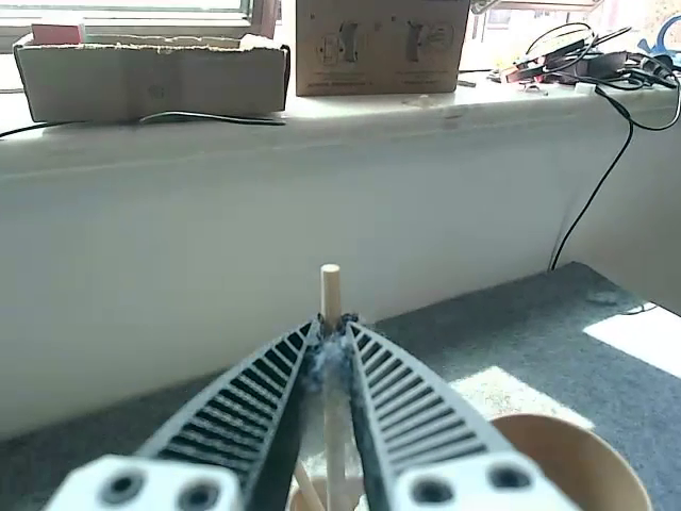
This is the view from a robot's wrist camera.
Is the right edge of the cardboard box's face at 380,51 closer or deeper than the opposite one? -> Deeper.
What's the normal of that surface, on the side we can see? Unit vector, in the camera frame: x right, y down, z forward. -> (0.38, 0.46, -0.80)
